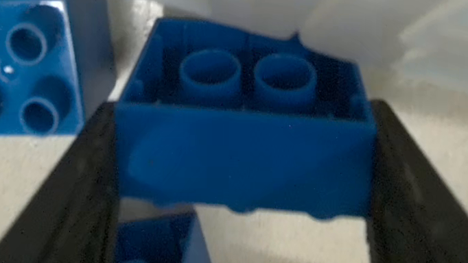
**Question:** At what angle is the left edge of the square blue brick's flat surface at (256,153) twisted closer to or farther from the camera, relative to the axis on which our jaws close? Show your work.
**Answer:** Normal (right, down, forward): [-0.07, 0.59, -0.81]
Line between the fingertips: [1.00, 0.00, -0.01]
Result: 4 deg farther

